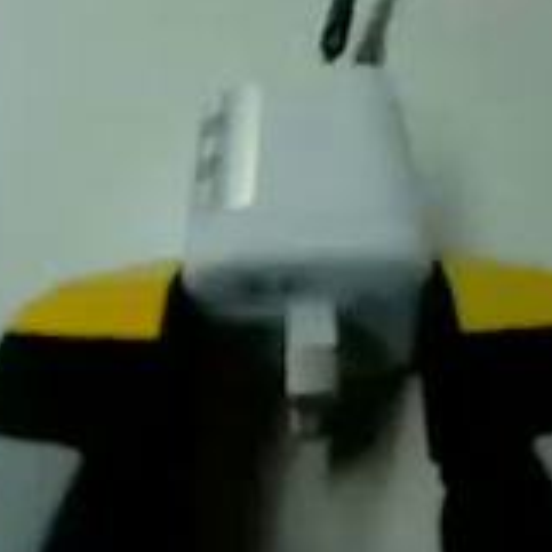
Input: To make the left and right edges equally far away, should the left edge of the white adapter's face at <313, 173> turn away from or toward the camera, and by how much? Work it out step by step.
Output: Normal (right, down, forward): [-0.04, -0.64, -0.77]
Result: turn it toward the camera by 1°
